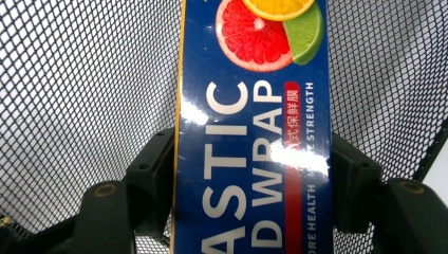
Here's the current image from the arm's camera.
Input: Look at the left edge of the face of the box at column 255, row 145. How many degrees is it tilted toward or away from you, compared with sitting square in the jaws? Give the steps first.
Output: Normal (right, down, forward): x=-0.03, y=-0.11, z=-0.99
Line between the fingertips: x=1.00, y=0.01, z=0.01
Result: away from me by 2 degrees
